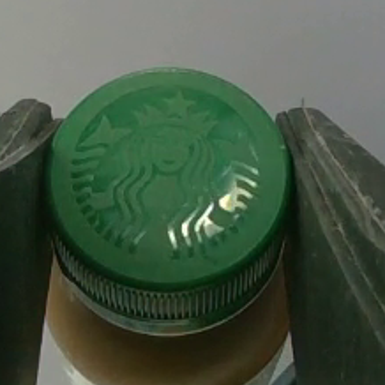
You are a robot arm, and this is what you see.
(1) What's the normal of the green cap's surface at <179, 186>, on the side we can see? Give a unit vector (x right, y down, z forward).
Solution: x=-0.02, y=-0.40, z=-0.92
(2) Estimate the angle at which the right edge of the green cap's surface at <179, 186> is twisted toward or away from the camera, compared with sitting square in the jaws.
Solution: 2 degrees toward
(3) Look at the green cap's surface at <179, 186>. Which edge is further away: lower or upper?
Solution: upper
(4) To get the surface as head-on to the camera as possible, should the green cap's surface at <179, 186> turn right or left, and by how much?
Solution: turn it 2 degrees right
